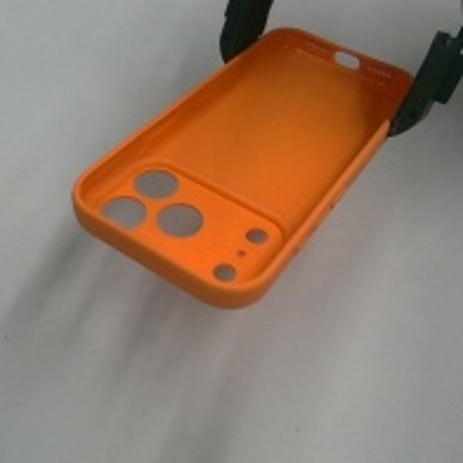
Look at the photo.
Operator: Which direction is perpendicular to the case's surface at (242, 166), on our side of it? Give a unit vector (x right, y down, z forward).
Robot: (0.14, -0.67, -0.73)
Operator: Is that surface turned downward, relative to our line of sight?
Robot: no
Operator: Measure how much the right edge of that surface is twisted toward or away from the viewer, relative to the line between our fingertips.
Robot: 4 degrees away
